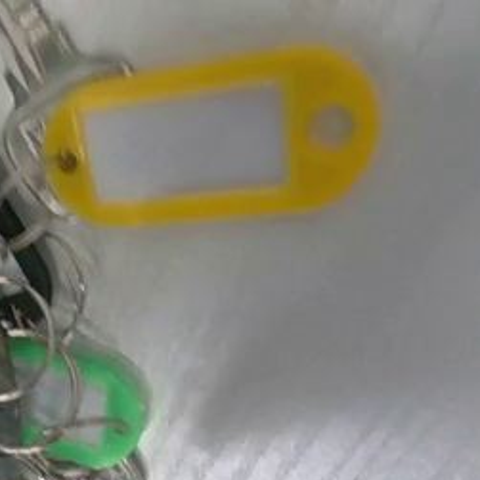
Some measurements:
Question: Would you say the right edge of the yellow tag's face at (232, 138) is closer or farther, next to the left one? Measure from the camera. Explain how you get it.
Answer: Normal (right, down, forward): (-0.27, 0.35, -0.90)
Result: Closer.

